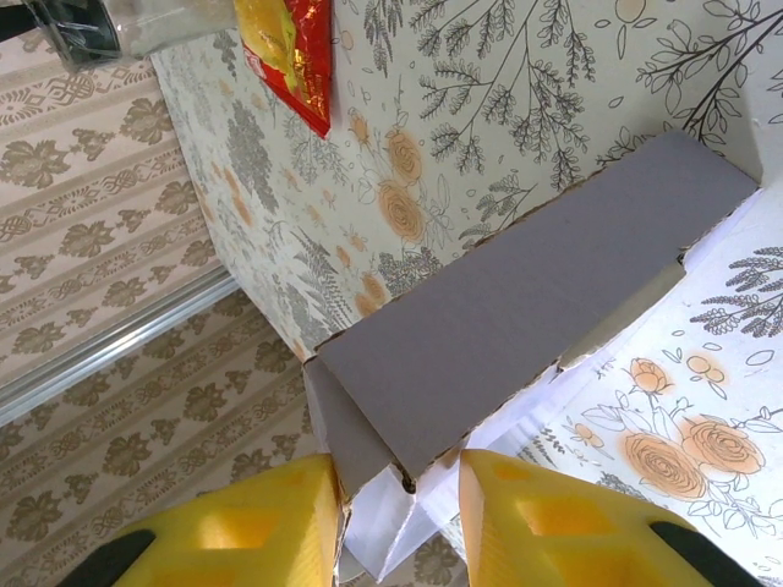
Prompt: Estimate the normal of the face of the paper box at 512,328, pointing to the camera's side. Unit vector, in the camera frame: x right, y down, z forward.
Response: (0.06, -0.54, -0.84)

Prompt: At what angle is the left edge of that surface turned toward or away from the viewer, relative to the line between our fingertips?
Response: 4 deg toward

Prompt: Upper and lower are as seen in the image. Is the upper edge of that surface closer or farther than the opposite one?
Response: farther

